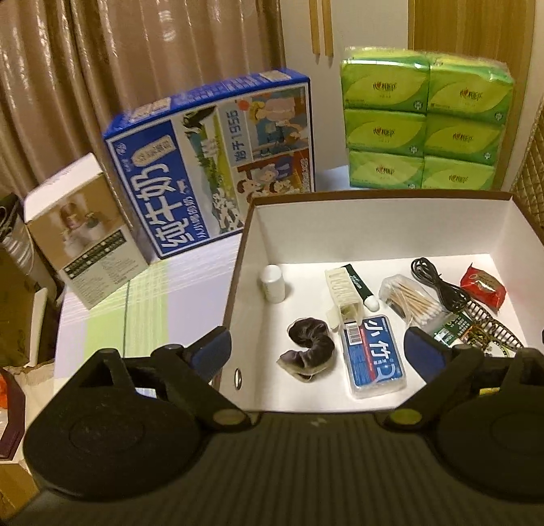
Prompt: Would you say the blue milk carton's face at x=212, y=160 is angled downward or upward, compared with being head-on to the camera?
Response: Down.

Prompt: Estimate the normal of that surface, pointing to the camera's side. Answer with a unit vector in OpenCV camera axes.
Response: x=0.32, y=0.67, z=-0.67

